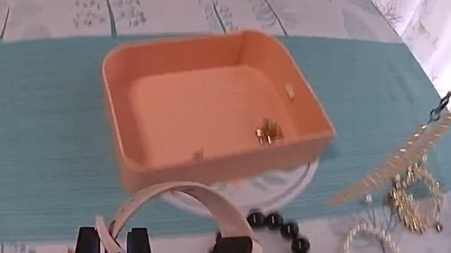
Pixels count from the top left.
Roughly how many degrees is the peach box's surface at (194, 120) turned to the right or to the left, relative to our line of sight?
11° right

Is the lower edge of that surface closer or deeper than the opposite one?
Closer

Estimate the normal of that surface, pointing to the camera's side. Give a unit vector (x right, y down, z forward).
[0.21, -0.59, -0.78]

